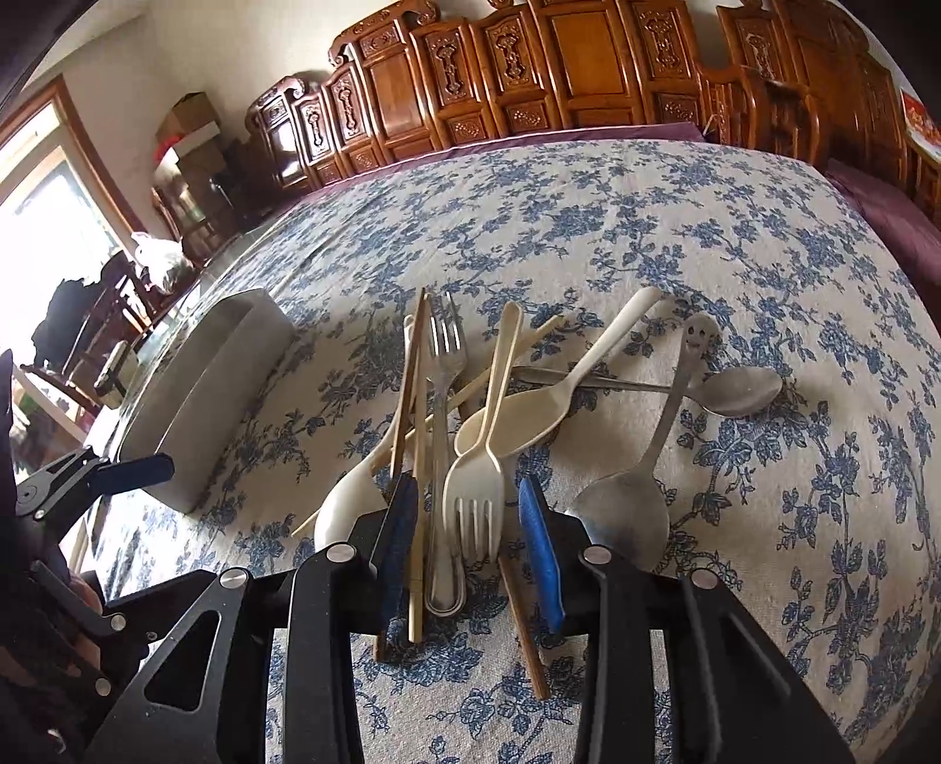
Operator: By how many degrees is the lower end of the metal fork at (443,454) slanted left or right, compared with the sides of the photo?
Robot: 1 deg left
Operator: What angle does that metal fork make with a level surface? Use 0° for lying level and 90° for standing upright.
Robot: 0 deg
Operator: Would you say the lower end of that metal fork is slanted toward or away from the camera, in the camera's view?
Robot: Toward
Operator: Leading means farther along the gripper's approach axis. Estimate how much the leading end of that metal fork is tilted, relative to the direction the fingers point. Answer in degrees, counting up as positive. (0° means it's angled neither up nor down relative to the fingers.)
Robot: 37
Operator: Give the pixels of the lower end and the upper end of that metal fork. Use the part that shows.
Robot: (442,616) and (447,292)
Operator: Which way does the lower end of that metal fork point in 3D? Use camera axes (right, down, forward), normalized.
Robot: x=0.03, y=0.76, z=-0.65
